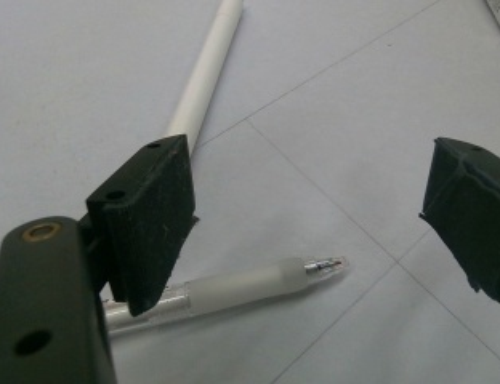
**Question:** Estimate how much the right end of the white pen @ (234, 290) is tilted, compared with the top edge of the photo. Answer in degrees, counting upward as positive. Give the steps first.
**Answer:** Ends: right (346, 260); left (107, 324)
Result: 15

